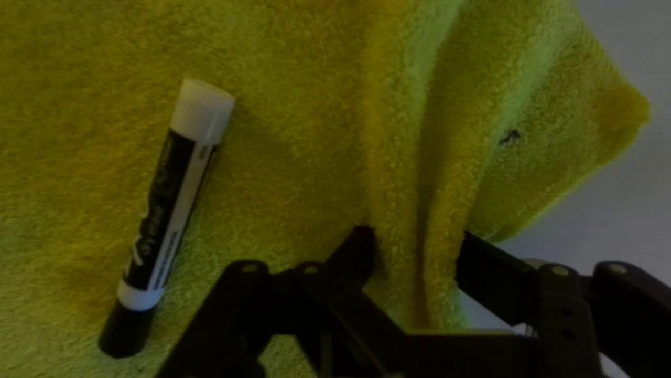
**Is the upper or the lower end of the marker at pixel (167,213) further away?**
Lower.

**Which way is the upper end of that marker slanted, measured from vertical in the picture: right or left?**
Right.

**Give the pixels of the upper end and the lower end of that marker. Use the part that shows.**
(211,86) and (116,357)

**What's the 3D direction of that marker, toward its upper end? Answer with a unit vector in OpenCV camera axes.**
[0.41, -0.88, -0.25]

